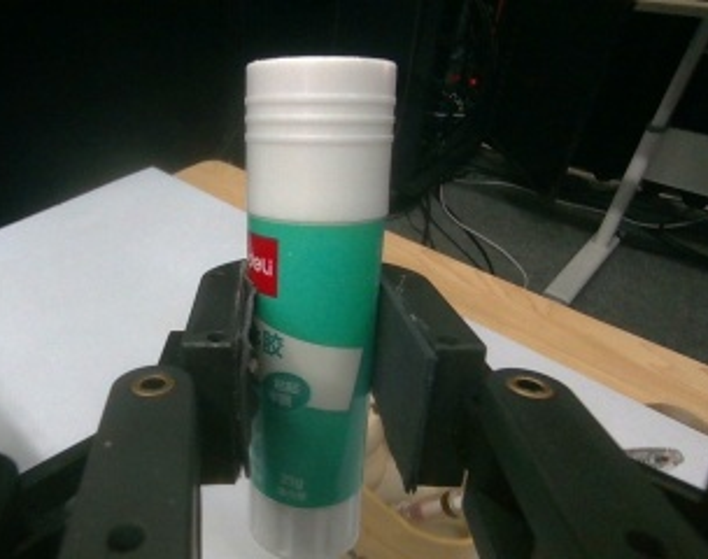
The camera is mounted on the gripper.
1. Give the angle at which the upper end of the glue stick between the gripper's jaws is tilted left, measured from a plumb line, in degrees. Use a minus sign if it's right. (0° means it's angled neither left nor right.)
5
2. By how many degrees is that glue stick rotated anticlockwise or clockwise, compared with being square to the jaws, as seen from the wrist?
0°
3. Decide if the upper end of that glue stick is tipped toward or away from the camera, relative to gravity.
away from the camera
